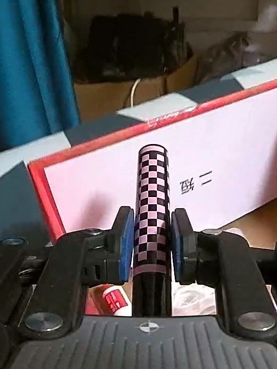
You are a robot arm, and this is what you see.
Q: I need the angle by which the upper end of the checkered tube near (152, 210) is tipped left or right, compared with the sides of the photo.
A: right by 1°
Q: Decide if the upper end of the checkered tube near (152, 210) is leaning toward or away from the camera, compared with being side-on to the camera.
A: away from the camera
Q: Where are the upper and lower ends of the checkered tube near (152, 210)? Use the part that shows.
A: (154, 145) and (150, 275)
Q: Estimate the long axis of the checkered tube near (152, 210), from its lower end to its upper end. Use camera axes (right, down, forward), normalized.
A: (0.05, -0.68, 0.73)
